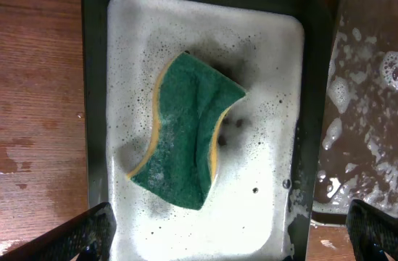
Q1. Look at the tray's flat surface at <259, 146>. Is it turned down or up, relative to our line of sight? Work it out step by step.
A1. Normal (right, down, forward): x=0.10, y=0.14, z=-0.99
Result: Down

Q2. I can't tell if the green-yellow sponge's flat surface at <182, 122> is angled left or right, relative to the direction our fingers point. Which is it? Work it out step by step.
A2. Normal (right, down, forward): x=0.04, y=0.12, z=-0.99
Fingers: x=0.13, y=-0.44, z=0.89
Result: Right

